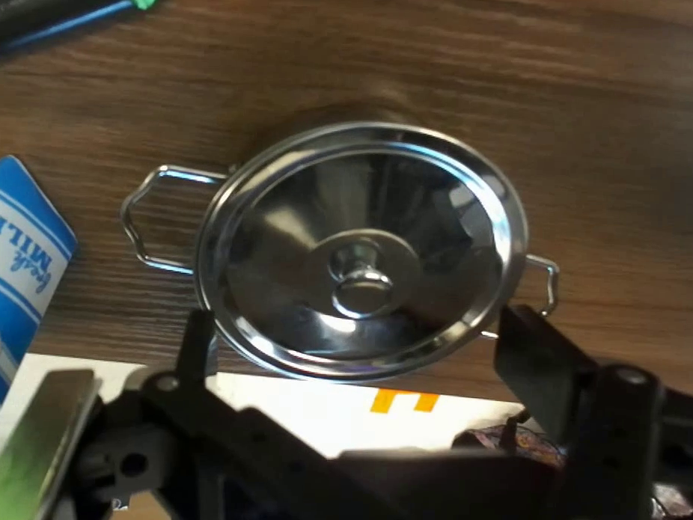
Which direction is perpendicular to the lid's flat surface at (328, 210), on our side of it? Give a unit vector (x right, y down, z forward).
(0.12, 0.56, -0.82)

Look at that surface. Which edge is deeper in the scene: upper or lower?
Lower.

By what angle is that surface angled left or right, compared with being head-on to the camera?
Right by 6°.

